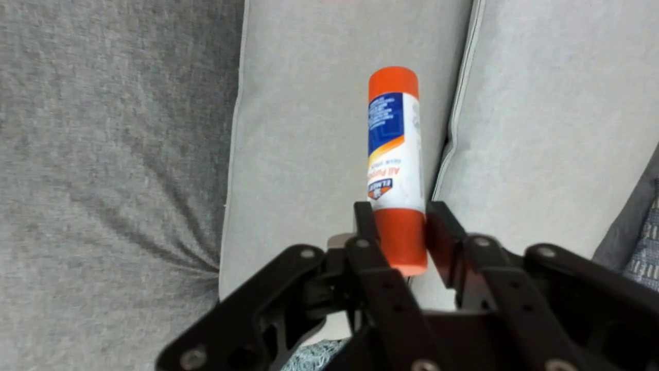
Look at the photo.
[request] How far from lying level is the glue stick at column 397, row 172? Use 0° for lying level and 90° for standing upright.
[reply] 44°
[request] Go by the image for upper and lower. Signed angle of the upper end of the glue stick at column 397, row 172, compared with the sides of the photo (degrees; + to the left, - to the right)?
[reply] 3
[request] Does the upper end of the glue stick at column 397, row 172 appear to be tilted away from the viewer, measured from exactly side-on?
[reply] yes
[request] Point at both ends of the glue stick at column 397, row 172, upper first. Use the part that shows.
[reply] column 391, row 66 and column 403, row 275
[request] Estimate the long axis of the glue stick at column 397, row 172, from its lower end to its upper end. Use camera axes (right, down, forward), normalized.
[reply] [0.02, -0.91, 0.42]
